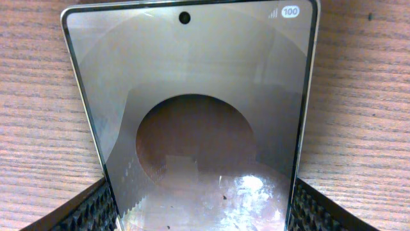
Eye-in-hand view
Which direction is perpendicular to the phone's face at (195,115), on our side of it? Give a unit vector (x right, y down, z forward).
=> [-0.03, 0.37, -0.93]
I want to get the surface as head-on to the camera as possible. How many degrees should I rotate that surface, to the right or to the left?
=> turn it 5° to the right
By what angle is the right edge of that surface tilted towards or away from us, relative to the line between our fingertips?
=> 1° towards us
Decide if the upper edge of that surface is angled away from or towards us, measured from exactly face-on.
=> towards us
